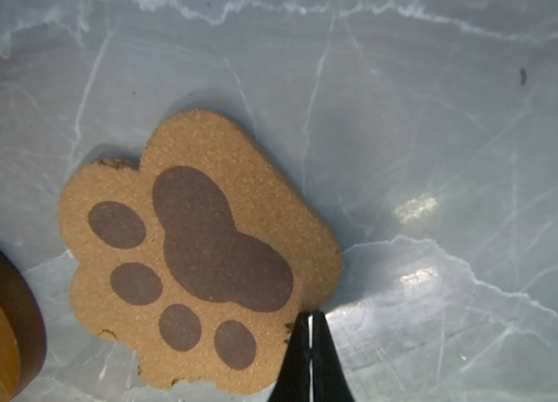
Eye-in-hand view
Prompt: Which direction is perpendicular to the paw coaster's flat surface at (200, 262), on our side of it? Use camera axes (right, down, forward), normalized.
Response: x=-0.25, y=0.26, z=-0.93

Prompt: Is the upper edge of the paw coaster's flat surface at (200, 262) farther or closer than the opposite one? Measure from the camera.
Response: Closer

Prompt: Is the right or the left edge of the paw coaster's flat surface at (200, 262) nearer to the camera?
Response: The right edge

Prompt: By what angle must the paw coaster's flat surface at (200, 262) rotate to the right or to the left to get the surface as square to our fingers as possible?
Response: Turn it 6 deg to the right

